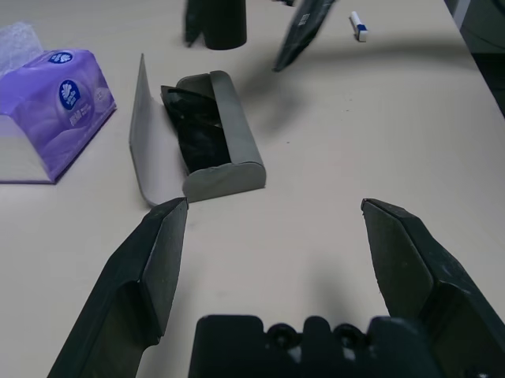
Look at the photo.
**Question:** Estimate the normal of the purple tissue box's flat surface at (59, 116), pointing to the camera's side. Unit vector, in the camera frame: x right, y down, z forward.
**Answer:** [0.98, -0.03, -0.18]

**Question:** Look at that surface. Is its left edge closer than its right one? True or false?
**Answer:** true

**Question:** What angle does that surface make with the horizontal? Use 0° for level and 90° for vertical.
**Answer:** 87 degrees

